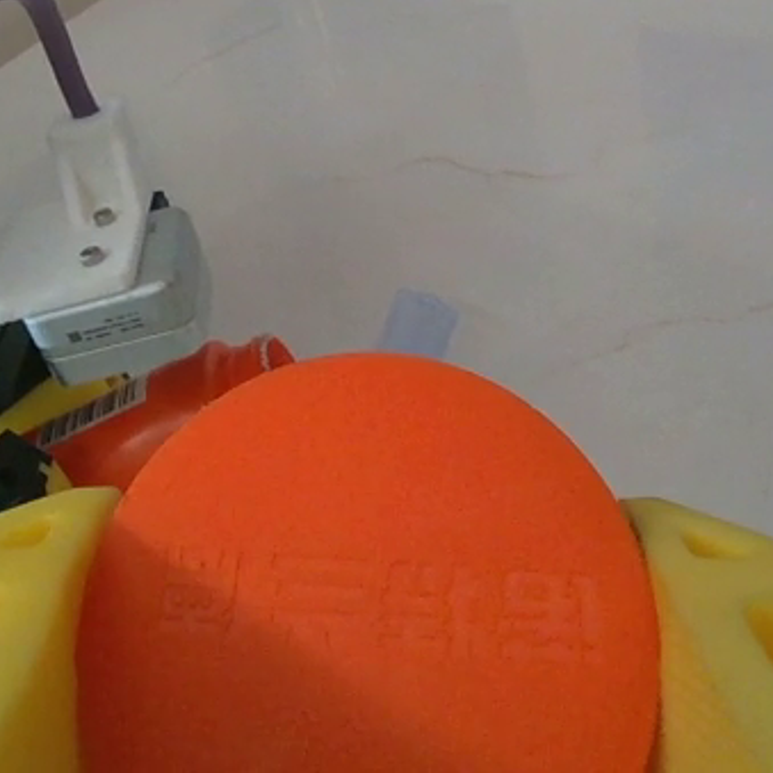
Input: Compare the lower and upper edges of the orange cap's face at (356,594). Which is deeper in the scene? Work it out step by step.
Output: Normal (right, down, forward): x=0.01, y=-0.36, z=-0.93
Result: the upper edge
